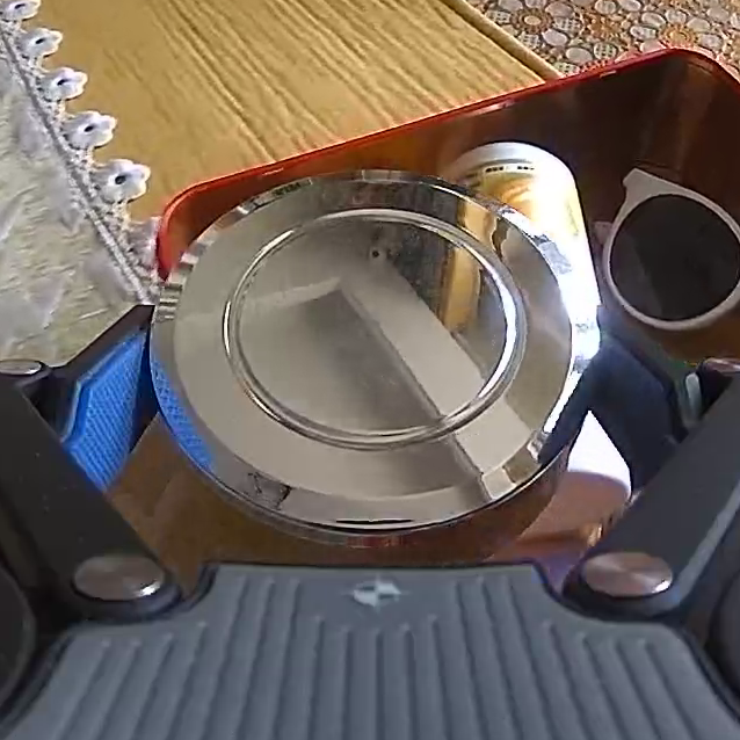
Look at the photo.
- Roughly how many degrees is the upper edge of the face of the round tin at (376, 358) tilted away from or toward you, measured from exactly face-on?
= Away from me by 28°.
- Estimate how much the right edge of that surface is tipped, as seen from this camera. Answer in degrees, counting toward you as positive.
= 2
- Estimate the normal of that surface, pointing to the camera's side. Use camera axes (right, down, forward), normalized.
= (-0.03, -0.46, -0.88)
